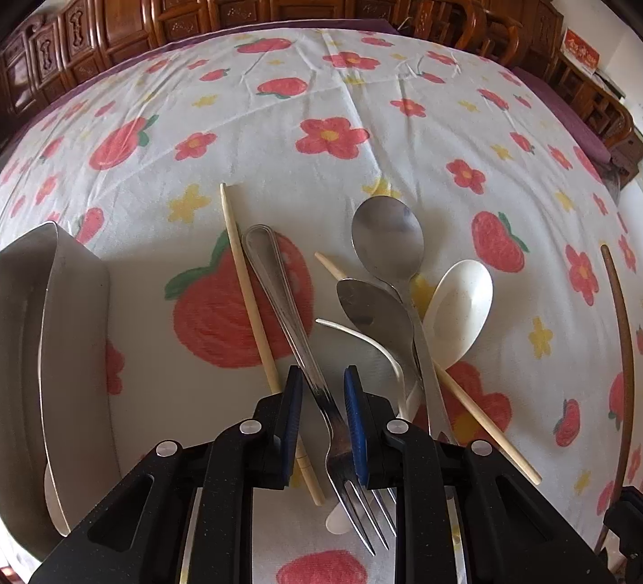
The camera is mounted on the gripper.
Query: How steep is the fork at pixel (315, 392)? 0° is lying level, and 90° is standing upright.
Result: 0 degrees
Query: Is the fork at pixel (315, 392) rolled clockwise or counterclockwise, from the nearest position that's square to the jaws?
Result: Counterclockwise
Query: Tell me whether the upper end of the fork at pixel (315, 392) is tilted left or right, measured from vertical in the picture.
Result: Left
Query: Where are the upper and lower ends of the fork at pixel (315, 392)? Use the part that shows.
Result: (261, 223) and (377, 554)
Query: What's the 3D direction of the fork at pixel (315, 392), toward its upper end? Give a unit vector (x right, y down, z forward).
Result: x=-0.33, y=-0.89, z=0.32
